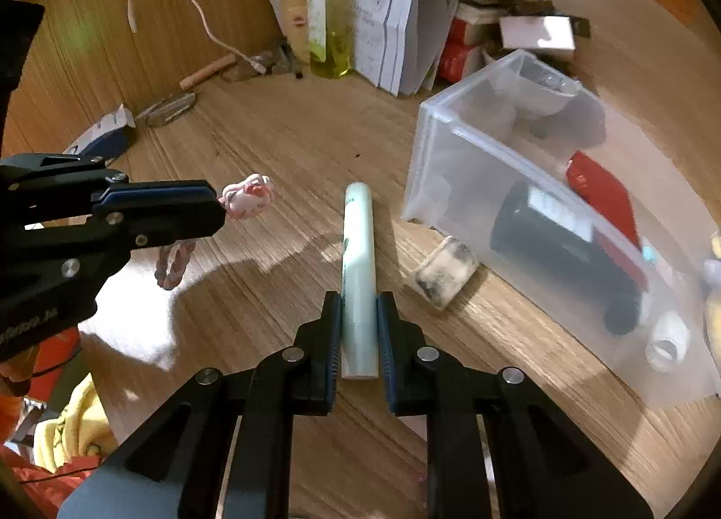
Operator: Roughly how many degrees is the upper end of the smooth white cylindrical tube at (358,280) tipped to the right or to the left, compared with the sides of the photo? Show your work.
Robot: Ends: upper (356,182); lower (360,378)
Result: to the left by 1°
